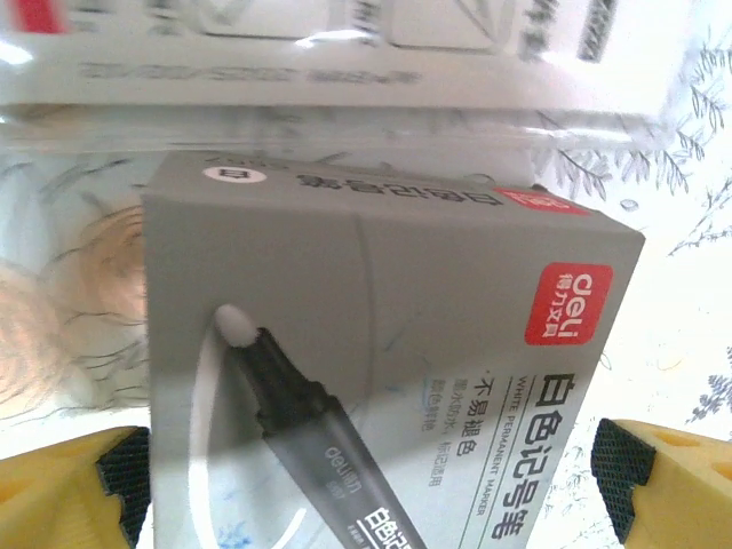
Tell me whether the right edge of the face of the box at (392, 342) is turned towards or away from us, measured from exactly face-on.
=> Away.
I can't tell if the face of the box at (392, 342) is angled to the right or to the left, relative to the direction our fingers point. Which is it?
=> Right.
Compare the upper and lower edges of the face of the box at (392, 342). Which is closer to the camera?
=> Upper.
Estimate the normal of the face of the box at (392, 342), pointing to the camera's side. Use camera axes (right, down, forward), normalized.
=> x=0.25, y=0.40, z=-0.88
